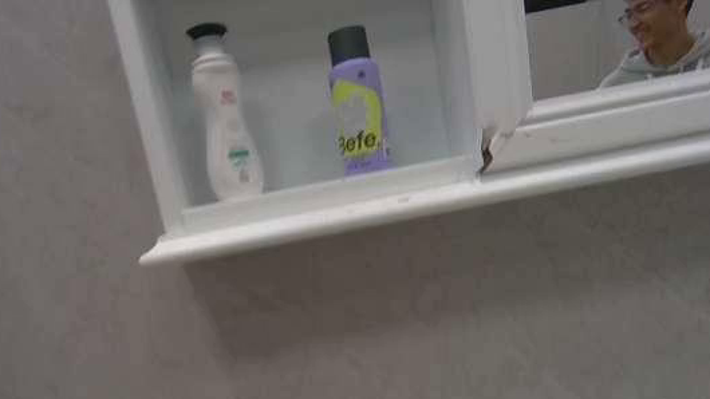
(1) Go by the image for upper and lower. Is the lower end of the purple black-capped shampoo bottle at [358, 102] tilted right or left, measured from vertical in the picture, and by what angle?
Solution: 7 degrees right
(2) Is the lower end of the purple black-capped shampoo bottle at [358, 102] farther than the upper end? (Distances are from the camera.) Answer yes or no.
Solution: No
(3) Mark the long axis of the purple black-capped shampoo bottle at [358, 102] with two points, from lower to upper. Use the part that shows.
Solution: [367, 172] and [348, 26]
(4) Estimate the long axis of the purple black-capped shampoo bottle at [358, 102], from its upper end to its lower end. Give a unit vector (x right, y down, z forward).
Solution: x=0.14, y=0.99, z=-0.07
